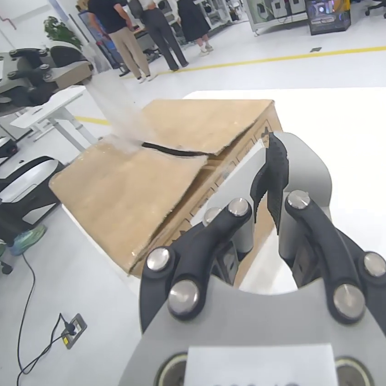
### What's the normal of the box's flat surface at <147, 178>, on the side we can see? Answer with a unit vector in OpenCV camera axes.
x=-0.51, y=-0.58, z=-0.63

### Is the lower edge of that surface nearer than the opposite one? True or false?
true

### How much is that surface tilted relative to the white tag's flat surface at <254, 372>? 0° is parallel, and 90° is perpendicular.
17 degrees

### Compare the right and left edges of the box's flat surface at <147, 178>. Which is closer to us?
right

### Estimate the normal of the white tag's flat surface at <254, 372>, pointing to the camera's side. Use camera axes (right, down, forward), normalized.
x=-0.24, y=-0.65, z=-0.72

